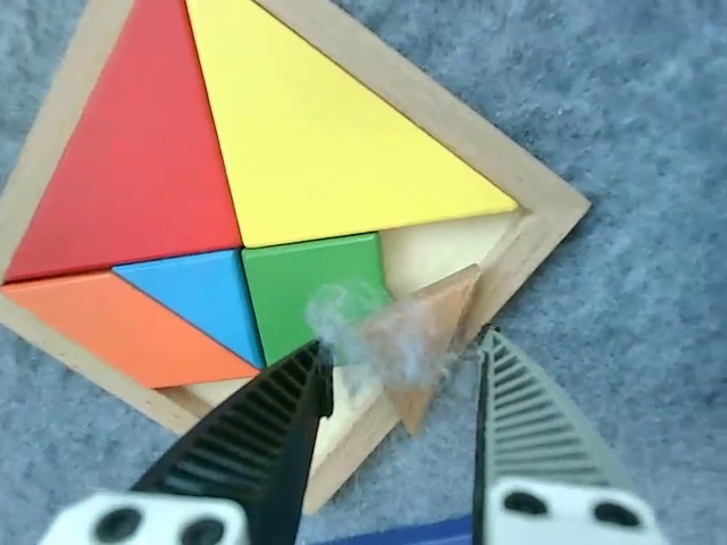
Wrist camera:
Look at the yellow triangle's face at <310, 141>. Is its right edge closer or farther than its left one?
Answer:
closer
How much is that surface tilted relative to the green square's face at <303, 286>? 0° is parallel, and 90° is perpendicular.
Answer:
1 degree
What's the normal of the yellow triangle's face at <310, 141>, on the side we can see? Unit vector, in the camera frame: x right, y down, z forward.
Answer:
(-0.09, 0.29, -0.95)
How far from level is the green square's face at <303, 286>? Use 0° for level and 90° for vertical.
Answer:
1 degree
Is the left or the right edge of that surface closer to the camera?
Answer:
right
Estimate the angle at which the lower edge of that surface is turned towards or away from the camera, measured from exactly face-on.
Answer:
20 degrees away
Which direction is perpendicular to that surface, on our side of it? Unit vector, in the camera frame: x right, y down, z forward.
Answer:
(-0.09, 0.31, -0.95)
